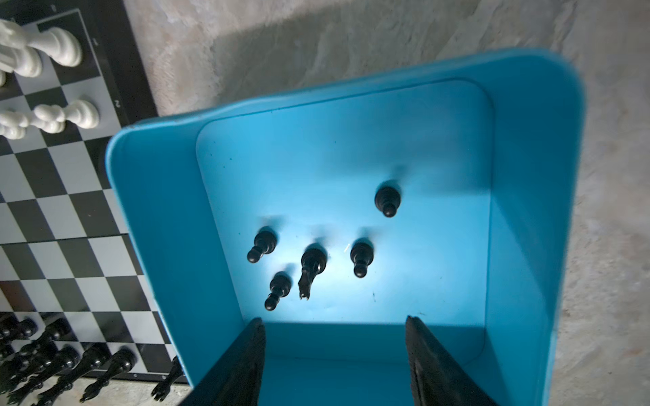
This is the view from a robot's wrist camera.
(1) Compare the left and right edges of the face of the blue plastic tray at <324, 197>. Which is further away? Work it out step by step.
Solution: Normal (right, down, forward): [-0.19, 0.30, -0.93]
Result: the left edge
